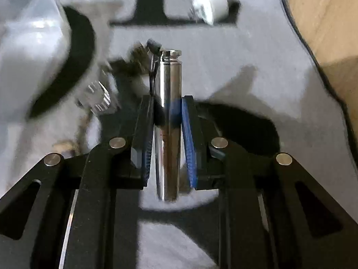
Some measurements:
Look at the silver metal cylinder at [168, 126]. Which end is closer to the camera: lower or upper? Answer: Upper
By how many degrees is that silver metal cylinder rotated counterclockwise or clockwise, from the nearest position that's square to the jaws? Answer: 0°
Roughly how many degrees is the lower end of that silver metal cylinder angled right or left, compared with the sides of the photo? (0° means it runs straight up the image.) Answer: 1° left
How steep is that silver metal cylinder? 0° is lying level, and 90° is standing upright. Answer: 41°
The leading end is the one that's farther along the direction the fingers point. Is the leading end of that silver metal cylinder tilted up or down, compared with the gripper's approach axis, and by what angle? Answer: 73° up
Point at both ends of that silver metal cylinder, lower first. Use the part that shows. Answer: [167, 201] and [168, 50]
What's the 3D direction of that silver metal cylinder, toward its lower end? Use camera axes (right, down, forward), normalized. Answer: x=-0.02, y=0.93, z=0.35
